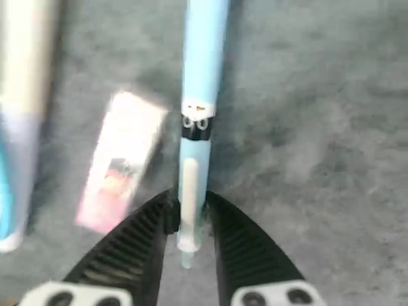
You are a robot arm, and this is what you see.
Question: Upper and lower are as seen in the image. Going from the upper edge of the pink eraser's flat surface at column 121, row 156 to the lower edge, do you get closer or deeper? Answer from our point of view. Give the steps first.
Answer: Normal (right, down, forward): x=-0.04, y=0.43, z=-0.90
Result: deeper

